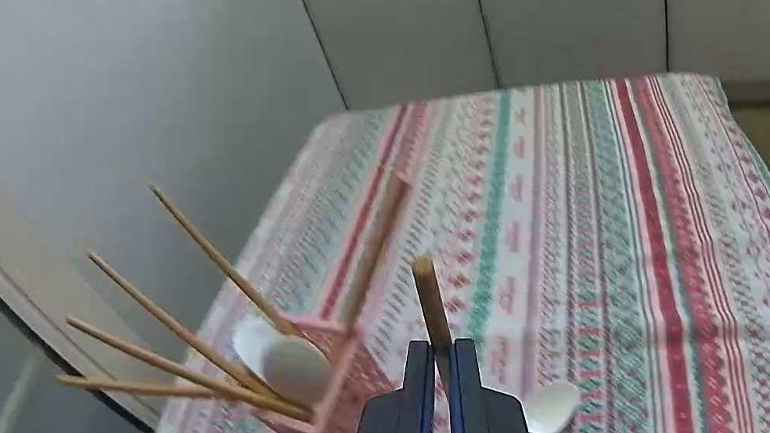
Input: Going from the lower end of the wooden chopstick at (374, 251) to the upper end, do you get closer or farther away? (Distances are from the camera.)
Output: Closer.
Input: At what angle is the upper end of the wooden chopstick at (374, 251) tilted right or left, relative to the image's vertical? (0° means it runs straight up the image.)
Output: Right by 21 deg.
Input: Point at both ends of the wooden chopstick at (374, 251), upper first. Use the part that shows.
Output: (403, 176) and (346, 325)
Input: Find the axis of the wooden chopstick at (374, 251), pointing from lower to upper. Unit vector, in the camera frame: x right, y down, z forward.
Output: [0.32, -0.83, -0.45]
